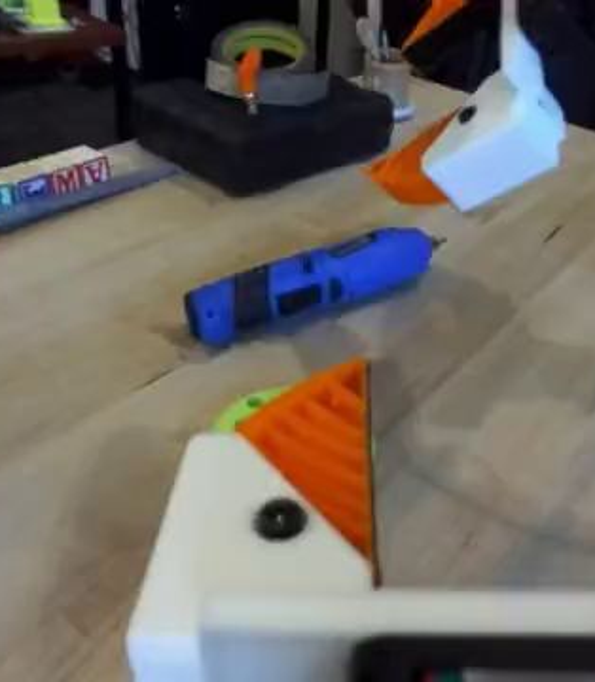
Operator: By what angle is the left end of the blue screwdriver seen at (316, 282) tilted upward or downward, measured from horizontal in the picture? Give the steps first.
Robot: Ends: left (188, 324); right (442, 240)
Result: 18° downward
